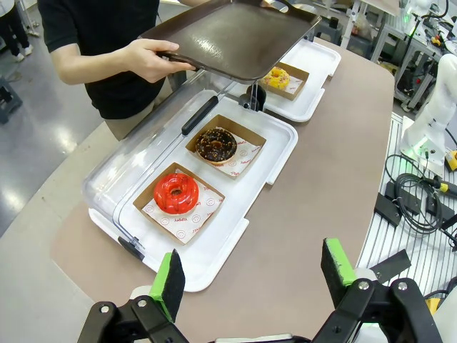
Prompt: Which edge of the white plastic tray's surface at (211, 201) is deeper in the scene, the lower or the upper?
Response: The upper edge

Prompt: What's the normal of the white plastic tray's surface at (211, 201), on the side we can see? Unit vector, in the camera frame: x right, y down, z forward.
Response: (0.04, -0.52, -0.85)

